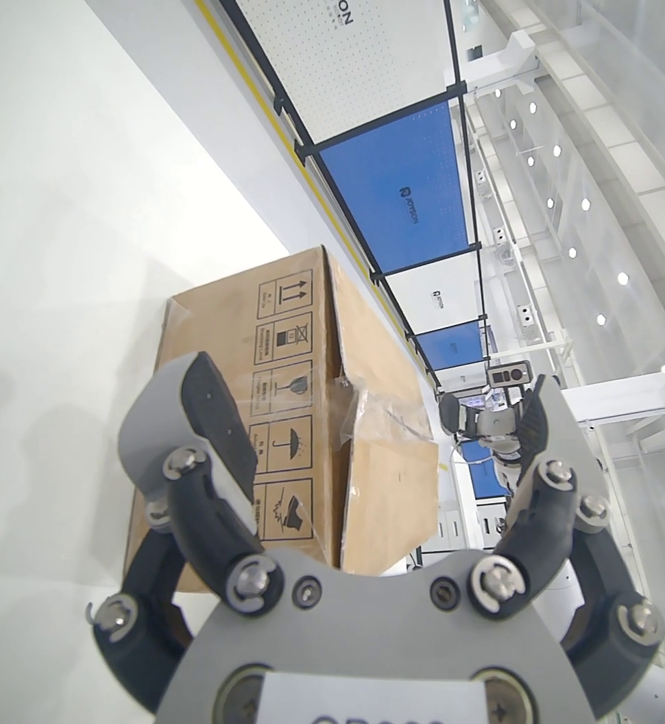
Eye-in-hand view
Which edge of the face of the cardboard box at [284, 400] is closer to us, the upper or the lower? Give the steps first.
Normal (right, down, forward): [-0.43, -0.33, -0.84]
Result: The lower edge
